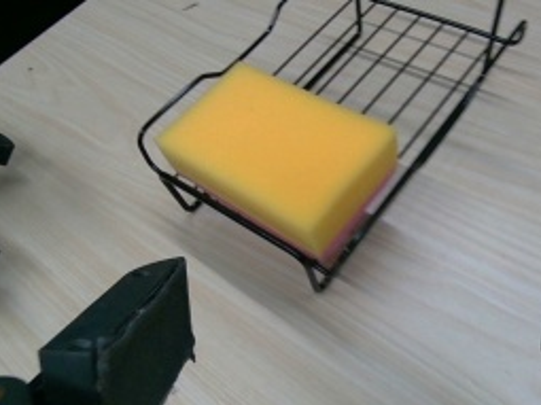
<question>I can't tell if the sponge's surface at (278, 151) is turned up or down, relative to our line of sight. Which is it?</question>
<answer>up</answer>
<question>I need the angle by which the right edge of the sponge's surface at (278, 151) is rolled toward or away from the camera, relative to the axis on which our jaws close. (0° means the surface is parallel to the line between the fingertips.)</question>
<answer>9° toward</answer>
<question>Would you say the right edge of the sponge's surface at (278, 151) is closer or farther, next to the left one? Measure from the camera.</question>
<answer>closer</answer>
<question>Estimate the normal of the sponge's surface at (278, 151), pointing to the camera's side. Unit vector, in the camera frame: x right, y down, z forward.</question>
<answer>(-0.25, -0.54, -0.80)</answer>
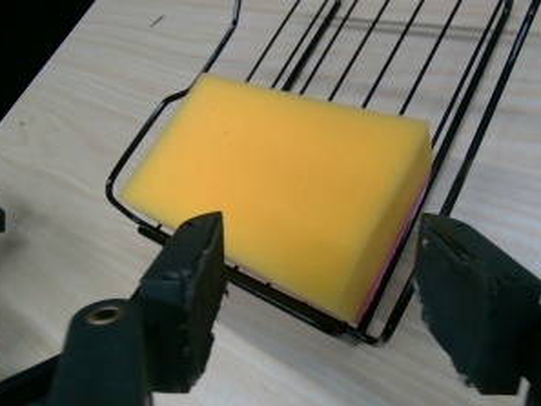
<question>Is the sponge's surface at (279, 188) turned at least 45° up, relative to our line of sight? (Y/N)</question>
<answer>N</answer>
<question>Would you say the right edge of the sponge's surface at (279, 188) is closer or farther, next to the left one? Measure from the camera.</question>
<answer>closer</answer>
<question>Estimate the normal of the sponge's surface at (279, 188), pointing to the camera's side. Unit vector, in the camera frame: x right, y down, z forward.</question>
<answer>(-0.39, -0.39, -0.83)</answer>
